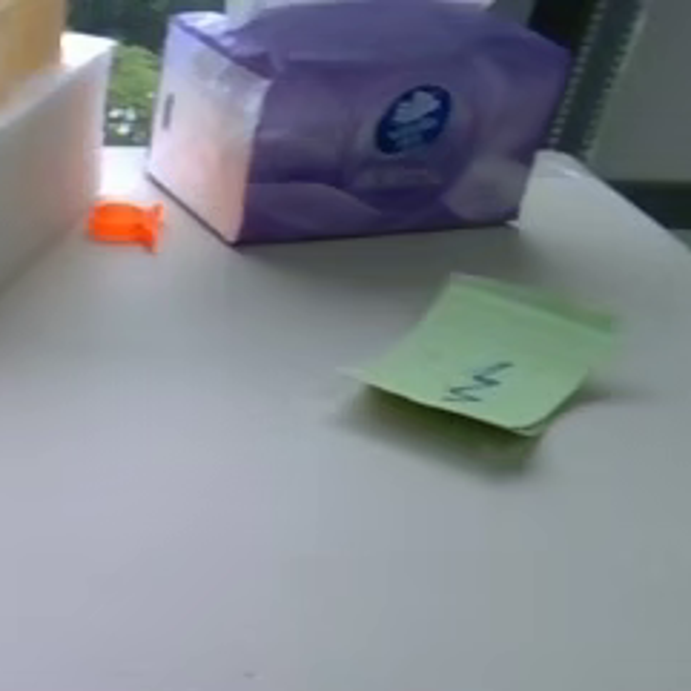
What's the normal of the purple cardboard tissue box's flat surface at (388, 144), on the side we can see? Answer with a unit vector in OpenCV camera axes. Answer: x=0.54, y=0.46, z=-0.71
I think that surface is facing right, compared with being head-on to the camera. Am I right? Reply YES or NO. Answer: YES
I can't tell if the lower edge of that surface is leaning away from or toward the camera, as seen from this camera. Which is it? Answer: Away from the camera.
